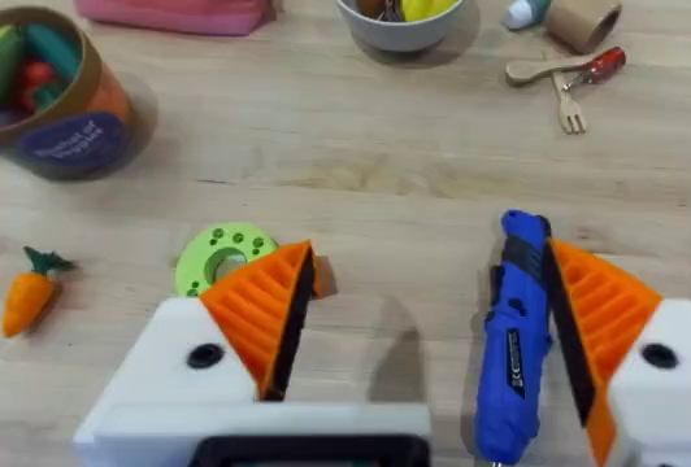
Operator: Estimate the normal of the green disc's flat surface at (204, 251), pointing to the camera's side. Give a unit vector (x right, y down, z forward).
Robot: x=-0.15, y=-0.34, z=-0.93
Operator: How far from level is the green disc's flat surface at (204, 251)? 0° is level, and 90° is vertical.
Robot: 3 degrees
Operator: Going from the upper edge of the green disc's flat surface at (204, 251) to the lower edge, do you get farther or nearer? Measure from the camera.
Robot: nearer
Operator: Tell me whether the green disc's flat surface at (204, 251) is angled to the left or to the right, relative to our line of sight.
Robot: left
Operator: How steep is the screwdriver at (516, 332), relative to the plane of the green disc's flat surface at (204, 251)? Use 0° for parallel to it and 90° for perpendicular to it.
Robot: 5 degrees
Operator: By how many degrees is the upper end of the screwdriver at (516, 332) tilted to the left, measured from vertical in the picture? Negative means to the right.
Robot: -6
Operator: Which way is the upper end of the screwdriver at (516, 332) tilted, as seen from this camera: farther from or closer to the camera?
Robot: farther
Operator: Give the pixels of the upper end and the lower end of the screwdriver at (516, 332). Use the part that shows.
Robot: (528, 211) and (503, 465)
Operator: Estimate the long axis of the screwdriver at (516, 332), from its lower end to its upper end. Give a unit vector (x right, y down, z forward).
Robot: x=0.25, y=-0.89, z=0.38
